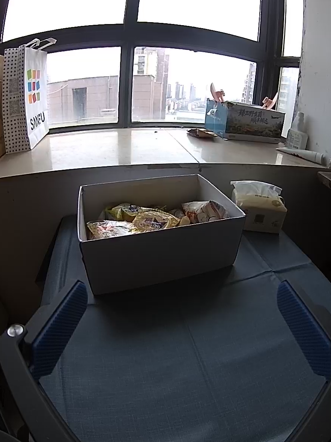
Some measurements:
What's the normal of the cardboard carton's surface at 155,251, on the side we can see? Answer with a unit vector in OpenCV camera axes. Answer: [0.31, 0.51, -0.80]
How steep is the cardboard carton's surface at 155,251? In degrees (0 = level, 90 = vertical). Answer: 89 degrees
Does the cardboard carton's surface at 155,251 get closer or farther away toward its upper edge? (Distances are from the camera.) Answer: Closer
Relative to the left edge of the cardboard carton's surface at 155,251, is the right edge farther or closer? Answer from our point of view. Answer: Farther
